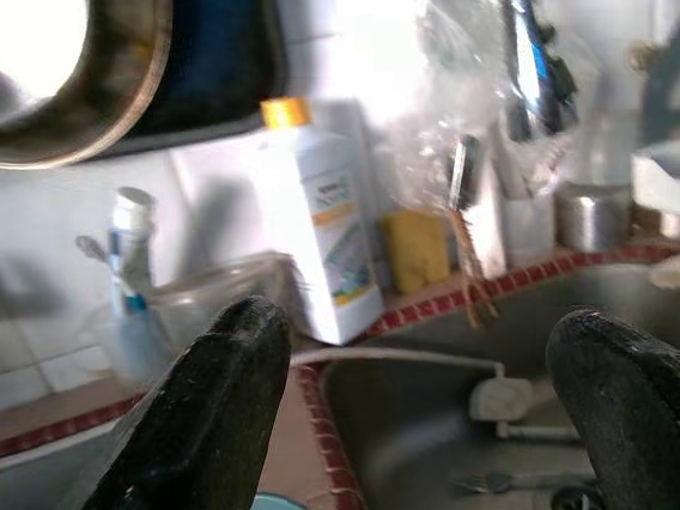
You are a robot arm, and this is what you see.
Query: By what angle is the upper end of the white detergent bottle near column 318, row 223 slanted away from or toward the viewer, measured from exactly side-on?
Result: 11° toward the viewer
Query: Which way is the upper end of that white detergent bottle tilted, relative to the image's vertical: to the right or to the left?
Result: to the left
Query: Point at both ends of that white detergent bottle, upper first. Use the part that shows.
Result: column 282, row 97 and column 352, row 340
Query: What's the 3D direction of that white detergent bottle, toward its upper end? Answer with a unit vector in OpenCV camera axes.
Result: (-0.26, -0.93, -0.26)
